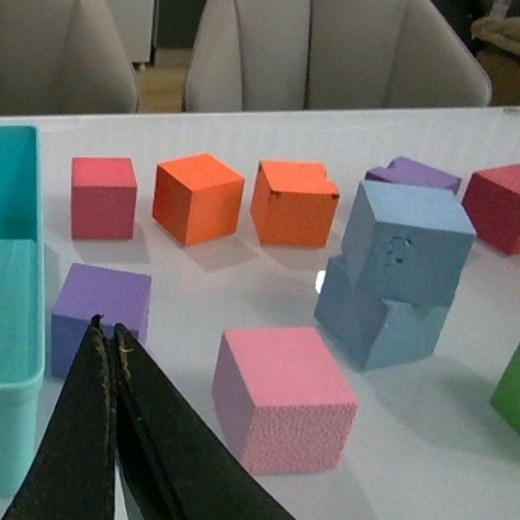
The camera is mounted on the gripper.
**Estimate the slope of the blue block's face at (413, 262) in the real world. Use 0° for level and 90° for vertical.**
90°

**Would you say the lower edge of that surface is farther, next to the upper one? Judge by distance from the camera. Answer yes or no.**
Yes

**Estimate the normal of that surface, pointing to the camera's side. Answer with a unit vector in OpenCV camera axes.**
[0.00, 0.56, -0.83]

